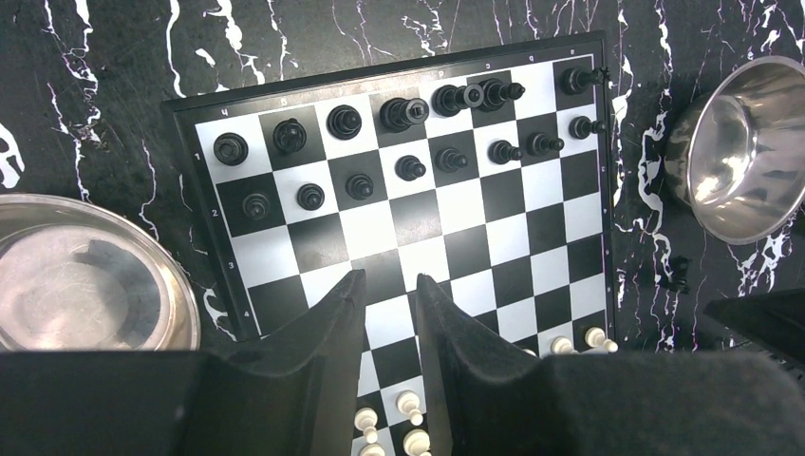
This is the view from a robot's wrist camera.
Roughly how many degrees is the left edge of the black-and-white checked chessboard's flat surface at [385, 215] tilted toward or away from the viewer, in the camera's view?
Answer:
15 degrees toward the viewer
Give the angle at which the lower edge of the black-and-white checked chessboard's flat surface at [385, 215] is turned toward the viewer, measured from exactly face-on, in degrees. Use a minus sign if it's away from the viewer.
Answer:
-10
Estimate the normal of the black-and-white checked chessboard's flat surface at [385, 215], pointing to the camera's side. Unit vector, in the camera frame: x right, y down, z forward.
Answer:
x=0.30, y=0.20, z=-0.93
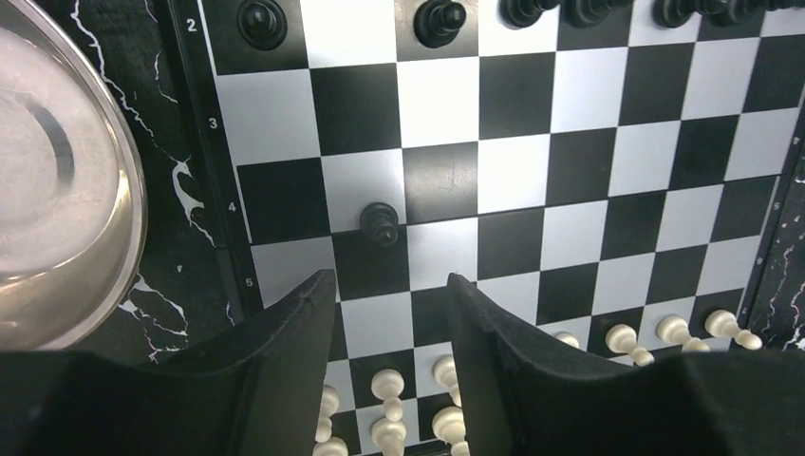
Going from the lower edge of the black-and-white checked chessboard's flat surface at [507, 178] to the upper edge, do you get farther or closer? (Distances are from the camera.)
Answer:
closer
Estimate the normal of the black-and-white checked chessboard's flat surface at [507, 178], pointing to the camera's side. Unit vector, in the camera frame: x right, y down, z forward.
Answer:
x=0.20, y=0.36, z=-0.91
